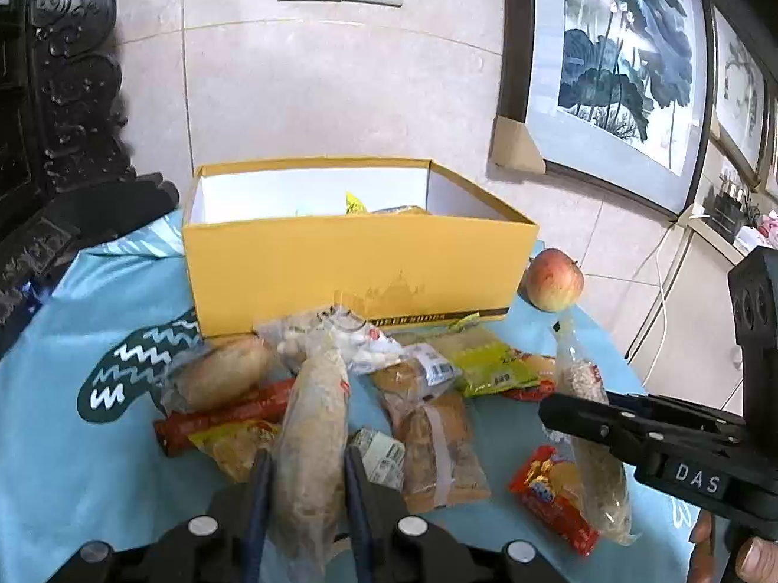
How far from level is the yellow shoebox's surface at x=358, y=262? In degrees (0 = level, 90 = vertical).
89°

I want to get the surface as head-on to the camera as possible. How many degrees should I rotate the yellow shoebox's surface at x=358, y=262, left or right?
turn it left by 20°

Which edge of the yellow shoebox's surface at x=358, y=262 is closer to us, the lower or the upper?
upper

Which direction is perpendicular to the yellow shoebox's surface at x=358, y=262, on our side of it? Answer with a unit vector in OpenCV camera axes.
x=0.35, y=0.56, z=-0.75

